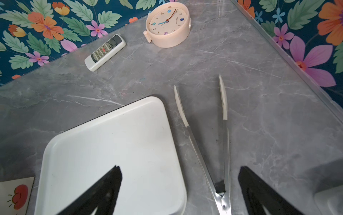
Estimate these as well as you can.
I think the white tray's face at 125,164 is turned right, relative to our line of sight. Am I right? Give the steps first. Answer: Normal (right, down, forward): (-0.26, -0.34, -0.90)
Result: no
